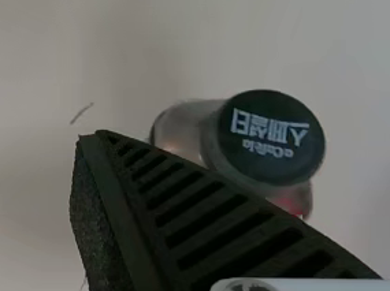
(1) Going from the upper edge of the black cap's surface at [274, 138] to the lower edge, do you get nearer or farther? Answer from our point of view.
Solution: nearer
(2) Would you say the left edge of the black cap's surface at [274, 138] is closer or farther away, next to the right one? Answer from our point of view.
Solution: closer
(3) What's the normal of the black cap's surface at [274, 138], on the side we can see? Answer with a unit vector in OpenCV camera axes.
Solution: [0.23, -0.26, -0.94]
